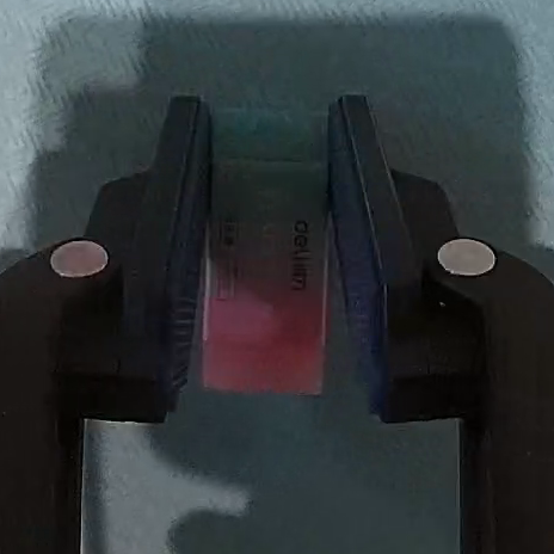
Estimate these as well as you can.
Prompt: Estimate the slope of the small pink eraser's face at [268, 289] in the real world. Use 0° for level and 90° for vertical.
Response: 4 degrees.

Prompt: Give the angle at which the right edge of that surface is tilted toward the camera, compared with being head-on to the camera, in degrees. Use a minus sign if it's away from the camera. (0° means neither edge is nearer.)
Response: -3

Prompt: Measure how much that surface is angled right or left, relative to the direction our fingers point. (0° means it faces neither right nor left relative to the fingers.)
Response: 3 degrees right.

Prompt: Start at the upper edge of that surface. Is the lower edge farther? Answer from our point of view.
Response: Yes.

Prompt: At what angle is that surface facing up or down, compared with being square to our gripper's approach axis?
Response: 33 degrees up.

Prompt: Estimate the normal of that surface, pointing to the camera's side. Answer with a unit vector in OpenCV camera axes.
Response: [0.06, 0.16, -0.99]

